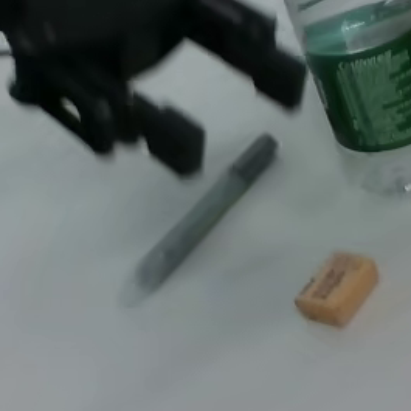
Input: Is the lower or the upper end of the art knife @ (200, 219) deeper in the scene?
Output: upper
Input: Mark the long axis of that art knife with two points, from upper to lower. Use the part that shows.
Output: (274, 138) and (126, 302)
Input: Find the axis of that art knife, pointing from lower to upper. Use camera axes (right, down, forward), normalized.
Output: x=0.59, y=-0.65, z=0.48
